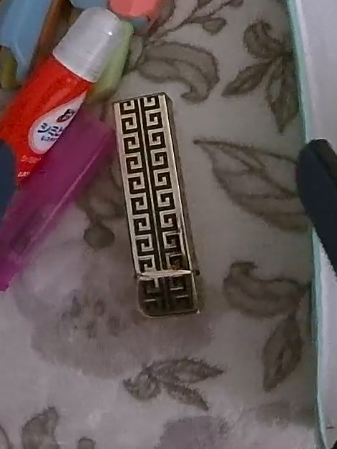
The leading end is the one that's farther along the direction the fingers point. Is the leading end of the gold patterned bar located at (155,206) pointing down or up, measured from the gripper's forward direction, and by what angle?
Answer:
Up by 46 degrees
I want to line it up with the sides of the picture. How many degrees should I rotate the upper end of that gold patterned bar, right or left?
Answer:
Turn it right by 9 degrees
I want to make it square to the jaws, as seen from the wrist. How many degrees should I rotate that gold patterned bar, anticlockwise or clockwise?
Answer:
Turn it clockwise by 11 degrees
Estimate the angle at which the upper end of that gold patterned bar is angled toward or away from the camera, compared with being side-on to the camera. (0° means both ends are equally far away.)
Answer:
Away from the camera by 6 degrees
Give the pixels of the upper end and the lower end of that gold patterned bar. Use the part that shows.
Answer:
(139,96) and (172,316)
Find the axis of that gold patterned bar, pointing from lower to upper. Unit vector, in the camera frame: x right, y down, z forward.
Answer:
[-0.15, -0.99, 0.05]
